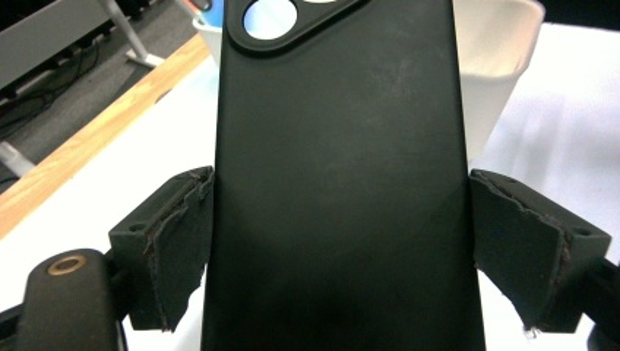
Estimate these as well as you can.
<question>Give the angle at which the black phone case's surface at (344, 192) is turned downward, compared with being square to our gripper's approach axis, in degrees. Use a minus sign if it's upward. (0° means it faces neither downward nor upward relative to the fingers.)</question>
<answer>-27</answer>
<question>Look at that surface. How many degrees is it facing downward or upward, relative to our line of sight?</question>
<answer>7 degrees up</answer>
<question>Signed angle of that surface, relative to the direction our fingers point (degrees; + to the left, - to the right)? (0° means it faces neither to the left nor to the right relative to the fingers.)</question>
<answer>0</answer>
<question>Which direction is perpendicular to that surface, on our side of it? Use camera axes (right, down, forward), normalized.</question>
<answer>x=0.00, y=-0.17, z=-0.99</answer>
